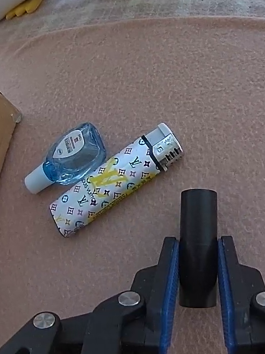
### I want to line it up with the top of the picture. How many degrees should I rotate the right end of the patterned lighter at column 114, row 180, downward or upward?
Turn it down by 37°

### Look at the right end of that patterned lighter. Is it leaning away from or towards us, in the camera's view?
Towards

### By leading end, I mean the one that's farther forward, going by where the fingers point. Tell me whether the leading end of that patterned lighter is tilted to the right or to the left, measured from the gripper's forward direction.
Right

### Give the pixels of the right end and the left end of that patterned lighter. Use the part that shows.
column 175, row 137 and column 55, row 226

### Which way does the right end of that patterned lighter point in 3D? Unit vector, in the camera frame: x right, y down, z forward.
x=0.81, y=-0.58, z=-0.08

